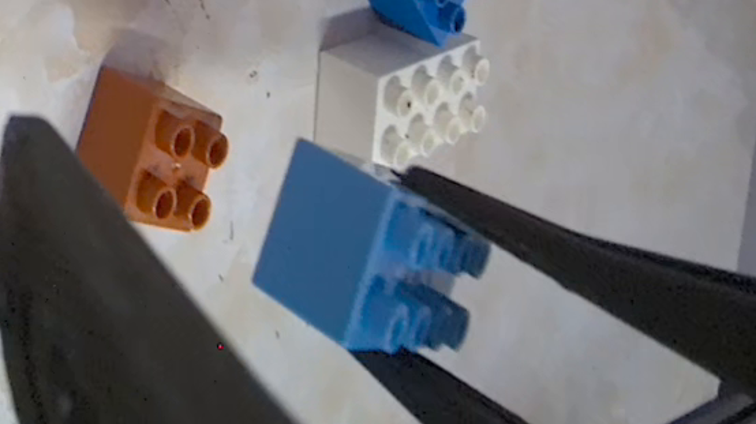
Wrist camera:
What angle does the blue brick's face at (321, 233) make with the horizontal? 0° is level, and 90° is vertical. 90°
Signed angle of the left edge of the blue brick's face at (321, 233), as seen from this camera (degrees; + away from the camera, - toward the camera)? 24
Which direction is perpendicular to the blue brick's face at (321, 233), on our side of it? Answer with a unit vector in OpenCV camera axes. x=-0.37, y=-0.10, z=-0.92
